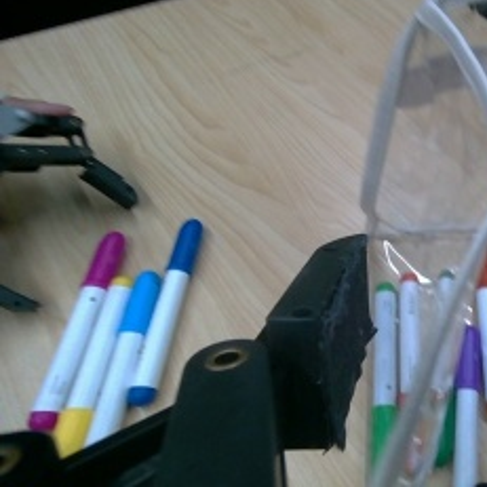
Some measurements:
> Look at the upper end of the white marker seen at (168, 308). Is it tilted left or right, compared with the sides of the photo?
Right
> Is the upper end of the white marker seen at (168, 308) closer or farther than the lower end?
Farther
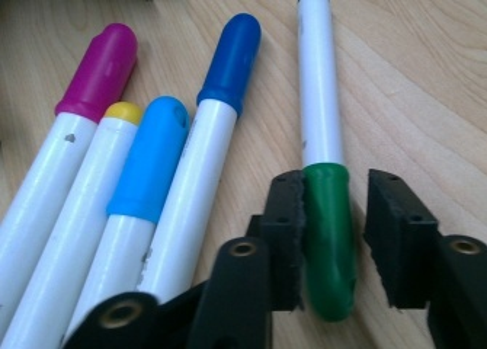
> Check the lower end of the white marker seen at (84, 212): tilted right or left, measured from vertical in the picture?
Left
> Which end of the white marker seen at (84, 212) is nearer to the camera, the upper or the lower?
Lower
